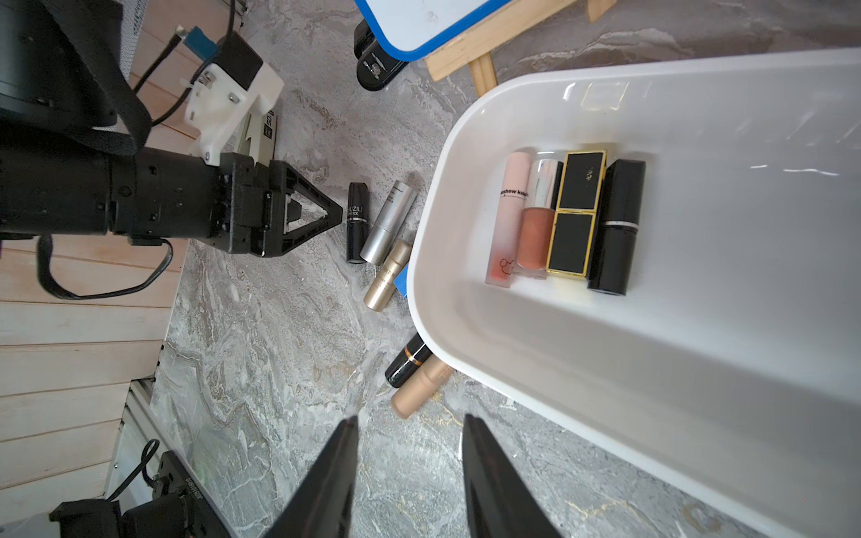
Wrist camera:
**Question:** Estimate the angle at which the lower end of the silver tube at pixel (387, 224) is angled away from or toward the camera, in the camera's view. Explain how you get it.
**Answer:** Ends: lower (368, 262); upper (407, 185)
Axis, upper to lower (right, down, forward): x=-0.50, y=0.86, z=0.12
Result: 4° away from the camera

